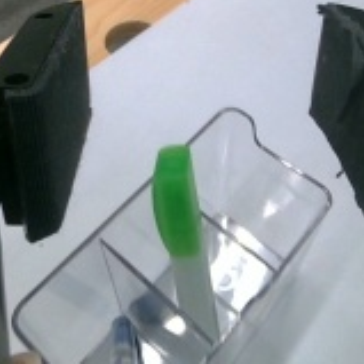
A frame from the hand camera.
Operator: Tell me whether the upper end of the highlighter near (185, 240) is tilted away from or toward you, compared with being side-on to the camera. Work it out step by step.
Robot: Ends: upper (162, 147); lower (210, 343)
Axis, lower to upper (right, down, forward): [-0.19, -0.78, -0.59]
Result: toward
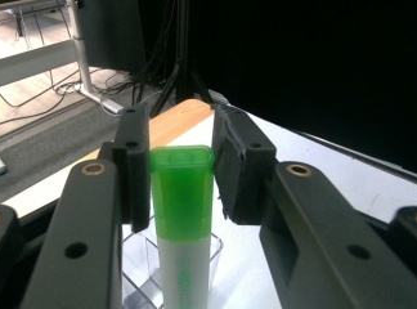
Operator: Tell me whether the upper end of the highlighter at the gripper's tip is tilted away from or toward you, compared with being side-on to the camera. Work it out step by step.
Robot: Ends: upper (182, 145); lower (186, 308)
Axis, lower to upper (right, down, forward): [0.02, -0.88, -0.47]
Result: toward
